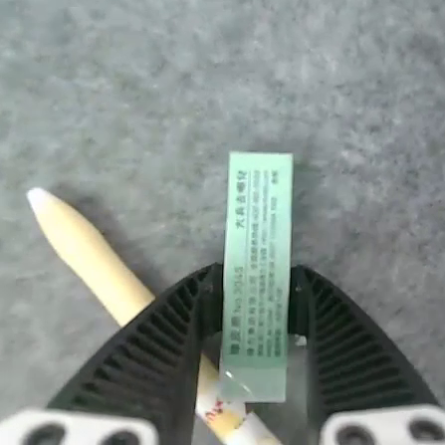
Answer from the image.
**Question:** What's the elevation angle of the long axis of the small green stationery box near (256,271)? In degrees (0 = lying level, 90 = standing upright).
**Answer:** 2°.

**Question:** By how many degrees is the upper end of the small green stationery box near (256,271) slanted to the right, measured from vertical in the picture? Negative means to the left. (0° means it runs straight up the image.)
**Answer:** 0

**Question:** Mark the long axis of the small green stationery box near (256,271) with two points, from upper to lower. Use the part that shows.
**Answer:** (256,152) and (256,401)

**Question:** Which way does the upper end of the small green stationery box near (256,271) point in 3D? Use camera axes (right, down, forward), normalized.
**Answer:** [0.00, -1.00, 0.03]

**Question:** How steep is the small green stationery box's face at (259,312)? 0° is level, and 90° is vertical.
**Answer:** 5°.

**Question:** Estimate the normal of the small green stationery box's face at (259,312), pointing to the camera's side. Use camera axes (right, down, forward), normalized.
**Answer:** [-0.07, -0.06, -1.00]

